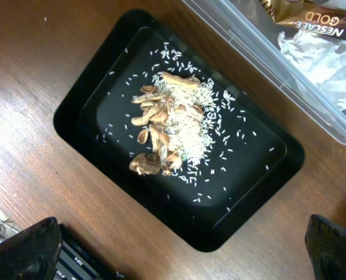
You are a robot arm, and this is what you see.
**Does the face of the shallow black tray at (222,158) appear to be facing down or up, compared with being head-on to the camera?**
down

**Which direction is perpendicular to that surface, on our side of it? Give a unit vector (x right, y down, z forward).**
(-0.17, 0.19, -0.97)

